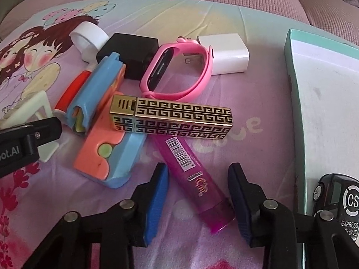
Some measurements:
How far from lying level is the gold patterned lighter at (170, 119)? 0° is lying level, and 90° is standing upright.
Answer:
16 degrees
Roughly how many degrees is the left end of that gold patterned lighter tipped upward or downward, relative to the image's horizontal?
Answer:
7 degrees up
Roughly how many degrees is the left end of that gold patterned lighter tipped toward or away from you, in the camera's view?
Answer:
6 degrees toward
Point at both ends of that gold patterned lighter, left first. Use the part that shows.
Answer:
(109, 111) and (232, 126)
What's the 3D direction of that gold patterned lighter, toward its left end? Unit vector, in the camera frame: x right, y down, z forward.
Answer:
x=-0.98, y=-0.10, z=-0.15
